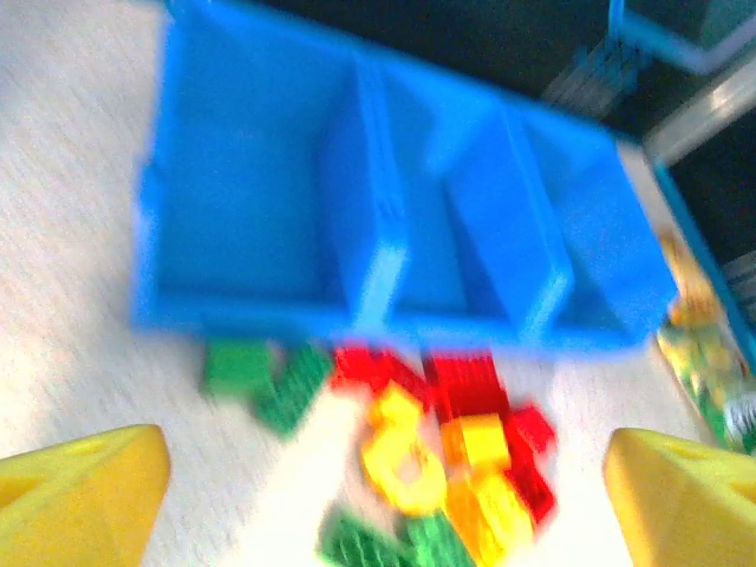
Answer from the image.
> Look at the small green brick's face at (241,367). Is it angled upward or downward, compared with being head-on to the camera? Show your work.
Normal (right, down, forward): (0.42, -0.43, -0.80)
Result: Up.
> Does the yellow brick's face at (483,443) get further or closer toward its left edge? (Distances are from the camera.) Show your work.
Normal (right, down, forward): (0.41, -0.44, -0.80)
Result: Closer.
